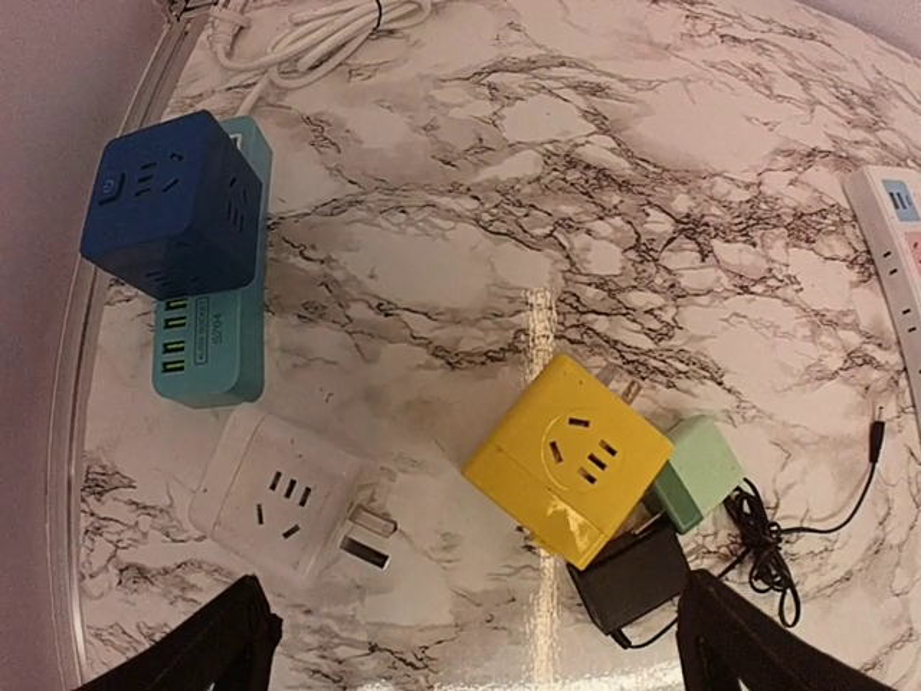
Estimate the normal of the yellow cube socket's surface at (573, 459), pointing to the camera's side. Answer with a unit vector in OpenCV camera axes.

x=0.01, y=-0.25, z=-0.97

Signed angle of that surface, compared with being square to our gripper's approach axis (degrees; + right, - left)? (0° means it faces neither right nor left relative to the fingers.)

3

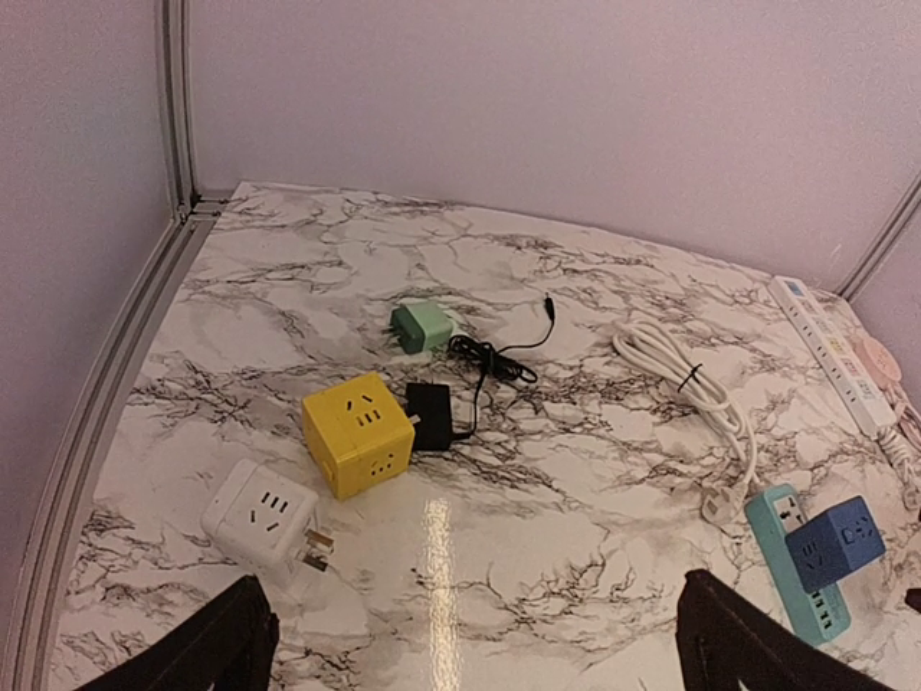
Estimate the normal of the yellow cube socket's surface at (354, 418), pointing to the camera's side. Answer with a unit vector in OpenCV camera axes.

x=0.22, y=-0.64, z=-0.74

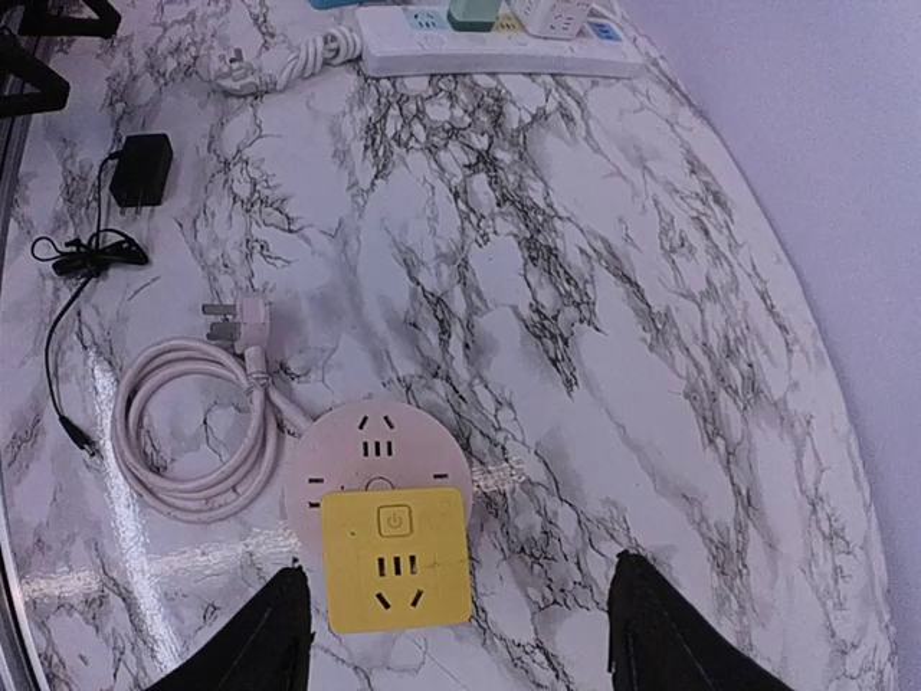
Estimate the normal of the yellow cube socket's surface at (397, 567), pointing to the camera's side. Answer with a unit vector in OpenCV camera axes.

x=0.23, y=-0.32, z=-0.92

